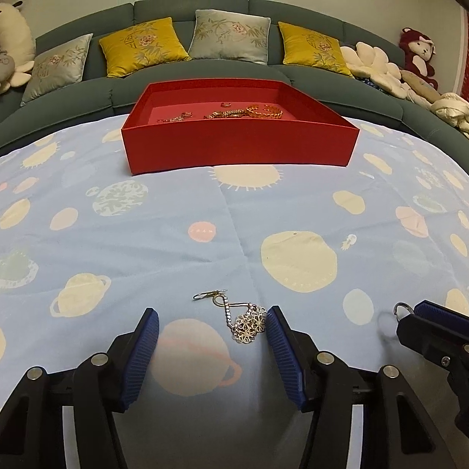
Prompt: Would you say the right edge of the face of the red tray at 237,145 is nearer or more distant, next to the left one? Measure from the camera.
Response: more distant

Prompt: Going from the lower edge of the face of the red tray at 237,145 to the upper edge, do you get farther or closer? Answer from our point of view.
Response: closer

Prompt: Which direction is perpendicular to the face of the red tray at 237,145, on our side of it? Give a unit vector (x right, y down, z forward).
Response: [0.18, 0.75, -0.64]

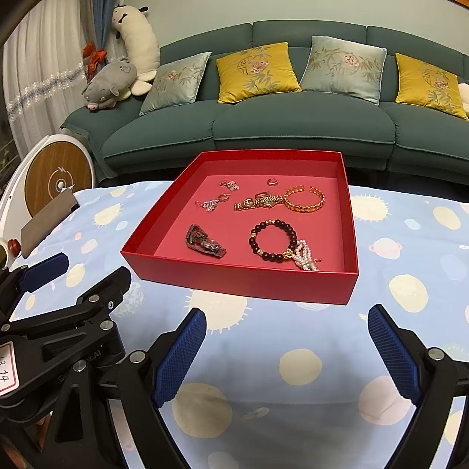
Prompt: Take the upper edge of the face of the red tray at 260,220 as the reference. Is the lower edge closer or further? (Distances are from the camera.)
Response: closer

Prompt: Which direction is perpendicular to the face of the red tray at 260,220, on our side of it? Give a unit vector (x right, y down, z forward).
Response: [-0.19, -0.72, -0.67]

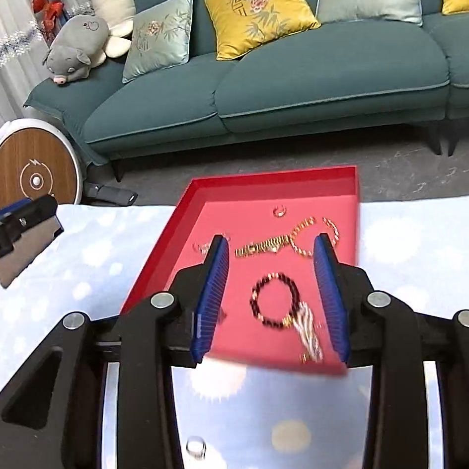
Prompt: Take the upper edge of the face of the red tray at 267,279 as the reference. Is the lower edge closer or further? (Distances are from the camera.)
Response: closer

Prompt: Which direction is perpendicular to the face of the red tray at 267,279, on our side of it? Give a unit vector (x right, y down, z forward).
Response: [-0.36, -0.62, -0.70]

